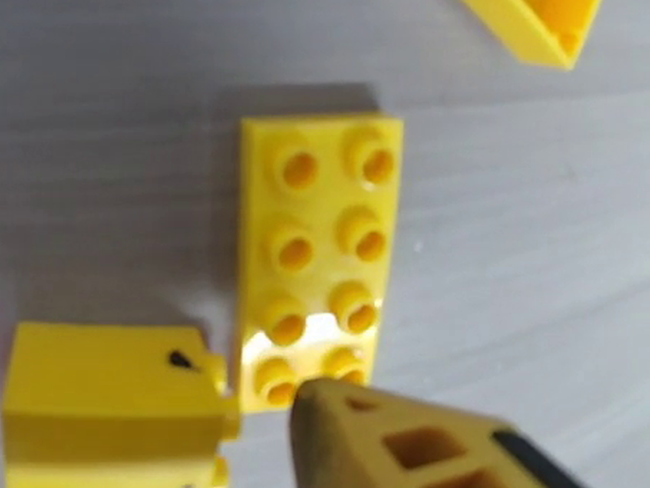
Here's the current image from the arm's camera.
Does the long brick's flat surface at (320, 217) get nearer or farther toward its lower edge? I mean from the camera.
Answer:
Farther.
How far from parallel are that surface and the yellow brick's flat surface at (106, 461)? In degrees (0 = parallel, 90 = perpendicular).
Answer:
2°.
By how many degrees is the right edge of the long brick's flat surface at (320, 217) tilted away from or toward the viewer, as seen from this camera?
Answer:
21° away.
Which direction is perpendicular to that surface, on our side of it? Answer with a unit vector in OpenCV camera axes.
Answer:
[0.34, 0.36, -0.87]
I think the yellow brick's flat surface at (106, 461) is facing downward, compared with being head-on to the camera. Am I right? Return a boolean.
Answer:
True
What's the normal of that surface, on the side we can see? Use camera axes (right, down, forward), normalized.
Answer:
[0.37, 0.37, -0.85]
